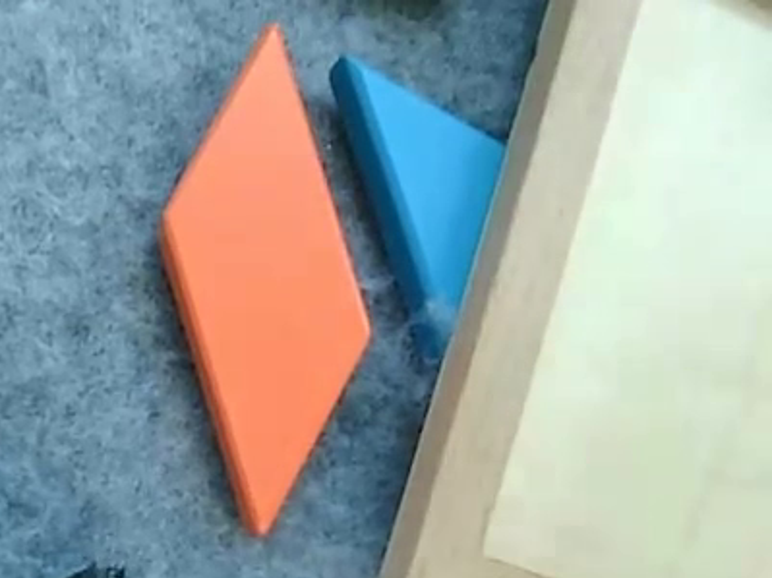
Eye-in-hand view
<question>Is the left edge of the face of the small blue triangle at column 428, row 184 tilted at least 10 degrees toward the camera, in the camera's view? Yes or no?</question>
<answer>yes</answer>
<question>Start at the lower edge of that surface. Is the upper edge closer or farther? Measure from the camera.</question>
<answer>farther</answer>
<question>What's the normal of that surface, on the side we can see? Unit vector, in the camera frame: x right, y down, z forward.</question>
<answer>(0.42, -0.20, -0.89)</answer>
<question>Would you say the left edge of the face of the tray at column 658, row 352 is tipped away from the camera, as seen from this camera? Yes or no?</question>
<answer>no</answer>
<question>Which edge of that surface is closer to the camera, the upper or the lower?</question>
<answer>lower</answer>
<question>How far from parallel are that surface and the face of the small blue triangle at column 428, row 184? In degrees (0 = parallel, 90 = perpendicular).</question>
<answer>9 degrees</answer>
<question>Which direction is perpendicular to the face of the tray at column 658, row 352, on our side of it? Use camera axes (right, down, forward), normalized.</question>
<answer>(0.27, -0.26, -0.93)</answer>
